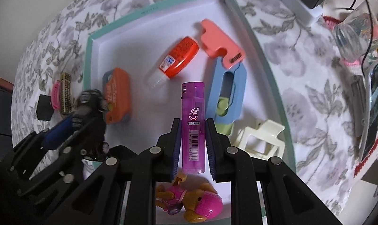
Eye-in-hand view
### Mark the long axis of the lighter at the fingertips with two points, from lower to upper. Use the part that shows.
column 193, row 173 and column 192, row 81

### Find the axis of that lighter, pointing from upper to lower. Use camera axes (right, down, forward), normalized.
[0.00, 1.00, 0.01]

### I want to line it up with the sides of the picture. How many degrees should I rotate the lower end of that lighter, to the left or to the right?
0 degrees

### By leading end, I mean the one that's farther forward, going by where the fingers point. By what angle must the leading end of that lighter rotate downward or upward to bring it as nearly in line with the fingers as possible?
turn it 65 degrees downward

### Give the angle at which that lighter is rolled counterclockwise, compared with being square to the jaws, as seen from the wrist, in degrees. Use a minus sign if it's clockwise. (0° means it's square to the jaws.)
1

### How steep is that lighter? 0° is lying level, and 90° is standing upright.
4 degrees

